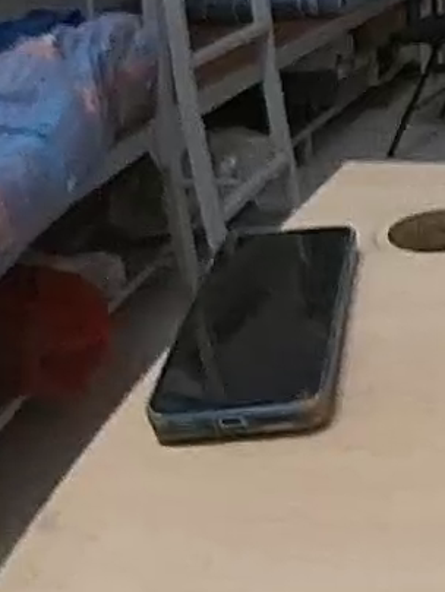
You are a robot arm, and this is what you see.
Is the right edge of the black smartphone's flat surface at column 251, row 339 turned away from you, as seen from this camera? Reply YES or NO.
NO
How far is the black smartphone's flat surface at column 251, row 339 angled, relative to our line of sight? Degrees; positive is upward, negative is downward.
61
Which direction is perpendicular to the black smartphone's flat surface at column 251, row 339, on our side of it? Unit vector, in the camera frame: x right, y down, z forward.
[-0.22, -0.88, -0.42]
